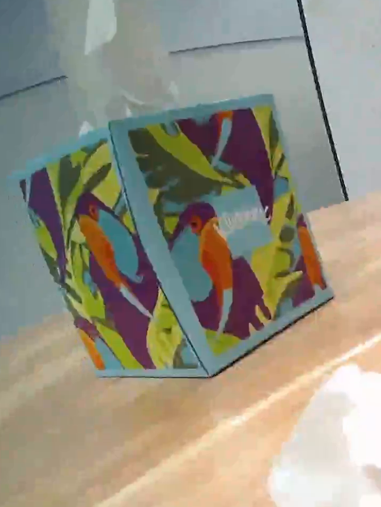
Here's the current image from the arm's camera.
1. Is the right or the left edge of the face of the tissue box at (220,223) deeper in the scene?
The right edge.
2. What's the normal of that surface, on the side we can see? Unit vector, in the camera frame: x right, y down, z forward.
x=0.59, y=-0.12, z=-0.80
